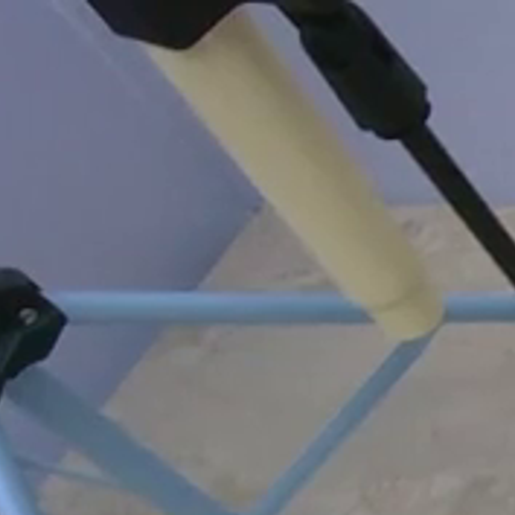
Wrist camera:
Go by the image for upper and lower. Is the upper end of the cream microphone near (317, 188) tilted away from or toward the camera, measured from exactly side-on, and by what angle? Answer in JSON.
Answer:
{"direction": "toward", "degrees": 29}
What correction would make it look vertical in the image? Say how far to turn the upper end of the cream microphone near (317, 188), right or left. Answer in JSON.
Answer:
{"turn": "right", "degrees": 37}
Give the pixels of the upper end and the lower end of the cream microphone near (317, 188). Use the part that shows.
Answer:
(191, 20) and (425, 334)
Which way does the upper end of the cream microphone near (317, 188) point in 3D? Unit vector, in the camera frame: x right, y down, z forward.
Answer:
x=-0.50, y=-0.70, z=-0.50
